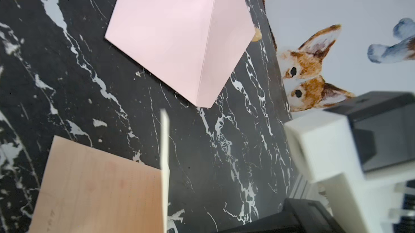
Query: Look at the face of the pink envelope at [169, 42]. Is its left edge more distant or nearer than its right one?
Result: Nearer.
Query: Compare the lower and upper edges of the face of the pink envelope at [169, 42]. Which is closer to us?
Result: The lower edge.
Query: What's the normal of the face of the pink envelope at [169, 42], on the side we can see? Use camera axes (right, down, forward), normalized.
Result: (0.76, -0.22, -0.61)
